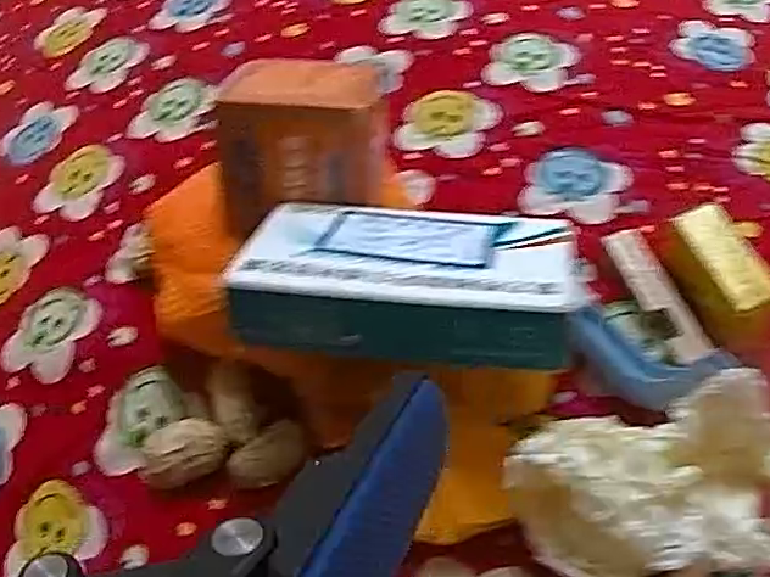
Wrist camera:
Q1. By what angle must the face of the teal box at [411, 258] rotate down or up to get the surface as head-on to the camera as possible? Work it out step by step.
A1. Normal (right, down, forward): x=-0.04, y=-0.86, z=-0.51
Result: Turn it down by 62 degrees.

